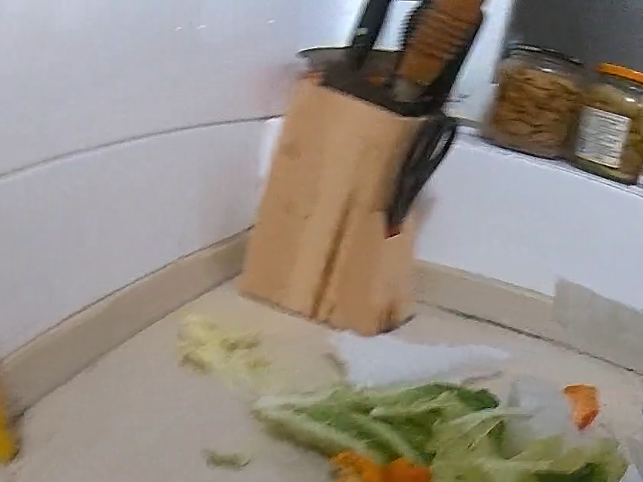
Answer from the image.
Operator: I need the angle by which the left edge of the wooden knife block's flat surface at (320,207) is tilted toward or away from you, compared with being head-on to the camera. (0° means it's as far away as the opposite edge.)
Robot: 38° away
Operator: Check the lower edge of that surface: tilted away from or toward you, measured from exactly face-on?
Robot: away
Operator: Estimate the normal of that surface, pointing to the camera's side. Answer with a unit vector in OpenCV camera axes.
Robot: x=-0.60, y=0.18, z=-0.78
